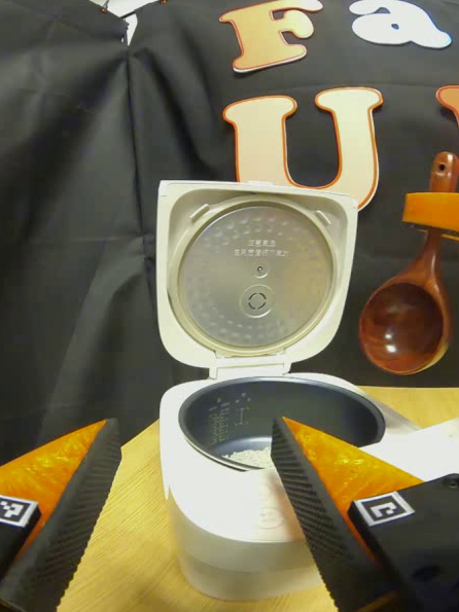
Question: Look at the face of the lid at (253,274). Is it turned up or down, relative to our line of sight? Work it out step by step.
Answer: Normal (right, down, forward): [0.23, 0.36, -0.90]
Result: down

